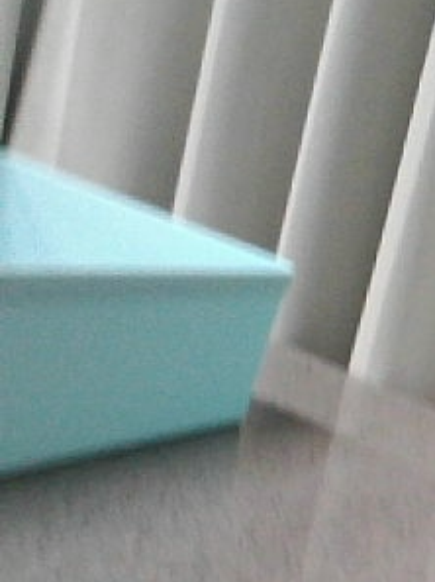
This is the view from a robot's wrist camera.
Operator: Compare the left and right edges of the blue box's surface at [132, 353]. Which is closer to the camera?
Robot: Left.
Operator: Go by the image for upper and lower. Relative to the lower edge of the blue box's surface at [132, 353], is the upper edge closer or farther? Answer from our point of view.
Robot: Closer.
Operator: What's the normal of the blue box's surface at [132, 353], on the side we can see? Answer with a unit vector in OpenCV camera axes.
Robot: [0.74, 0.37, -0.57]
